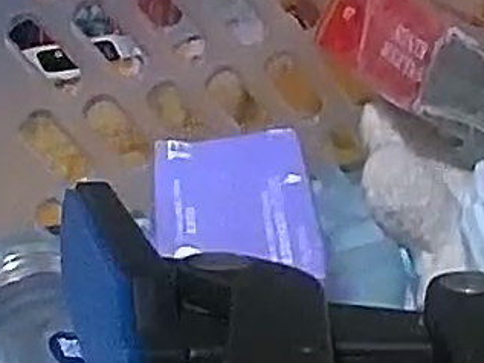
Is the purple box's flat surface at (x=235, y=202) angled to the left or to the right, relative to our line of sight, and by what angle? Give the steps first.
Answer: Normal (right, down, forward): (-0.02, -0.73, -0.69)
Result: To the left by 2 degrees.
